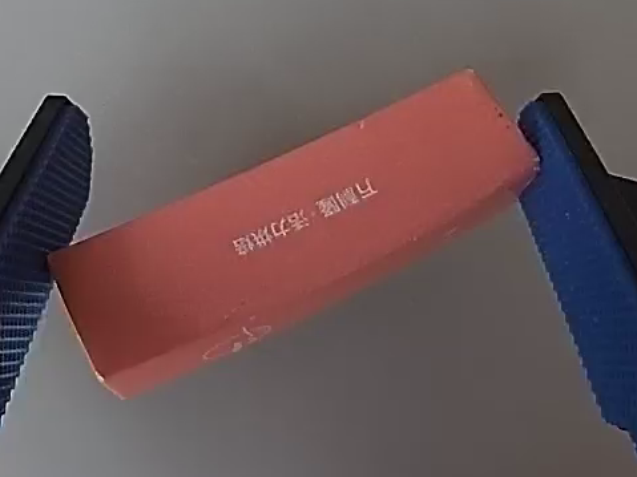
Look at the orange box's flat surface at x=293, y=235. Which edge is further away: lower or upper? upper
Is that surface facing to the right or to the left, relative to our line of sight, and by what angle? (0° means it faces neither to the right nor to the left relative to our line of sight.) 5° right
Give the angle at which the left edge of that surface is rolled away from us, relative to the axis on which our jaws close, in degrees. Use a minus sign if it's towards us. -5
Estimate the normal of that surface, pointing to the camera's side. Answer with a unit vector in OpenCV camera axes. (0.11, -0.23, -0.97)
